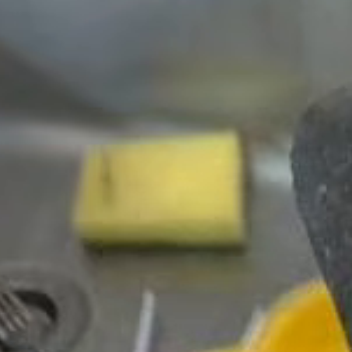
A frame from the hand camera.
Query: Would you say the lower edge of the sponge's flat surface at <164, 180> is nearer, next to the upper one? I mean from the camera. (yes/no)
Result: Yes.
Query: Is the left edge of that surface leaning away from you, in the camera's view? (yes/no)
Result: Yes.
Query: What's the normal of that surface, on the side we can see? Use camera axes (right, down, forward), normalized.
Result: x=-0.21, y=-0.60, z=-0.77
